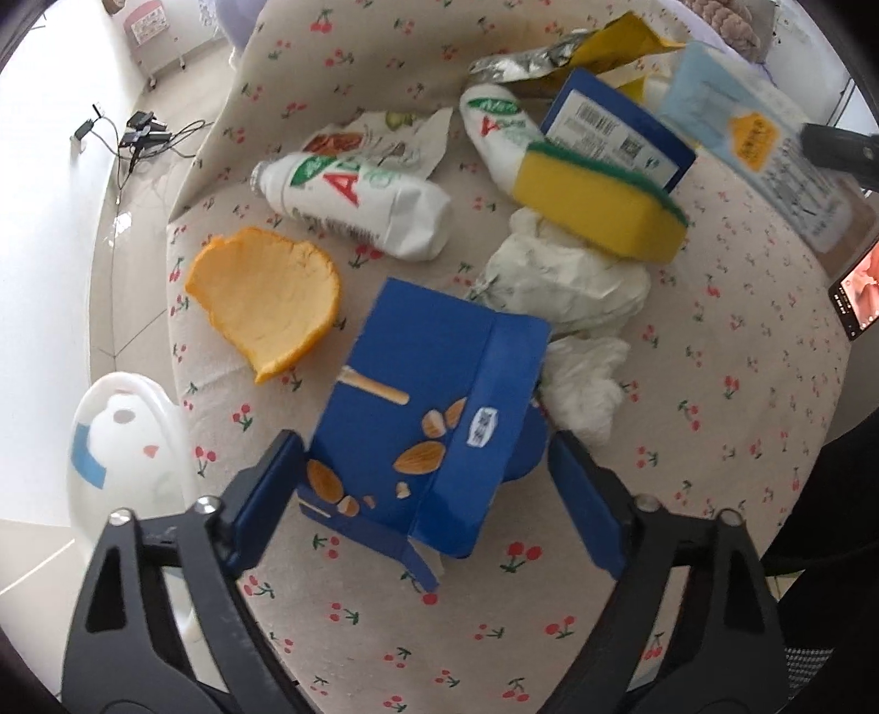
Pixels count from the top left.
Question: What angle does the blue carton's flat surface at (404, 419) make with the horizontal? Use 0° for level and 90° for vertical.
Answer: 6 degrees

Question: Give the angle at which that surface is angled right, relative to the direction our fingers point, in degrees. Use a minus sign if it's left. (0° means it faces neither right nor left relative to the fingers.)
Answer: -7

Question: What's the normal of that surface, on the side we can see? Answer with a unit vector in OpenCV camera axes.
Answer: (-0.05, -0.24, -0.97)

